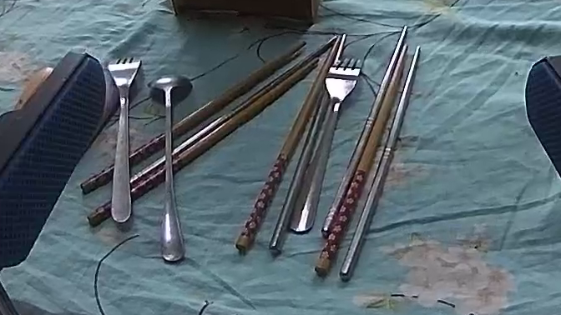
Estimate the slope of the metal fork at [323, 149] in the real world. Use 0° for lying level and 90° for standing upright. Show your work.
Ends: upper [344, 63]; lower [302, 233]
Axis, lower to upper (right, down, forward): (0.24, -0.75, 0.62)
Up: (-0.09, -0.66, -0.74)
Result: 1°
